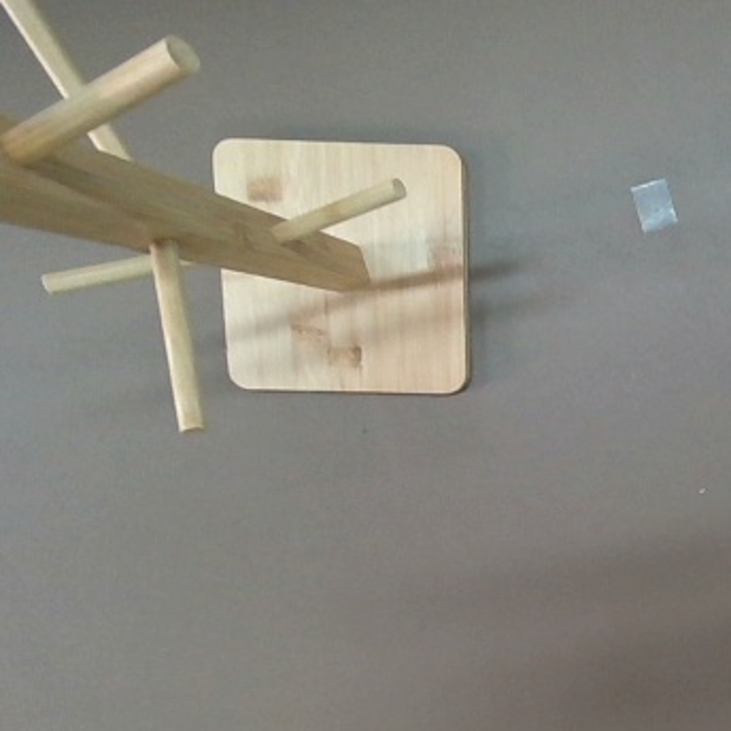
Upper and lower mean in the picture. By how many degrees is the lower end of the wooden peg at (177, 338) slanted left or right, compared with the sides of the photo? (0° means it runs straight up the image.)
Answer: right by 9°
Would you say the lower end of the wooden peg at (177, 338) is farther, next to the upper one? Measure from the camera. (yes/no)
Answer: no
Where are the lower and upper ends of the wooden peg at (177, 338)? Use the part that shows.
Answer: (192, 430) and (162, 240)
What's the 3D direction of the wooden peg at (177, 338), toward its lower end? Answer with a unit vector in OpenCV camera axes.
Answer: x=0.14, y=0.91, z=-0.39
